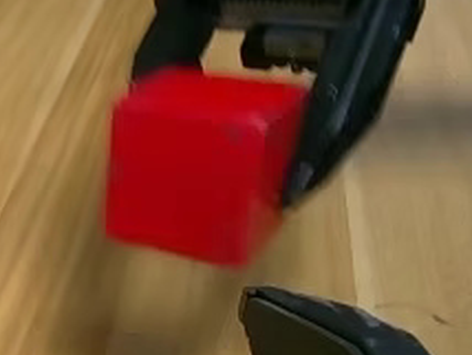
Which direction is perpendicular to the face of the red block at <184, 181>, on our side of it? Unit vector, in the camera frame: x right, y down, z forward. (-0.29, 0.25, -0.93)
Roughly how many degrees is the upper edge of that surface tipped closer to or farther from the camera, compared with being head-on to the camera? closer by 15°
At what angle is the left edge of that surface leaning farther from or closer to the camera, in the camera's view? farther by 20°
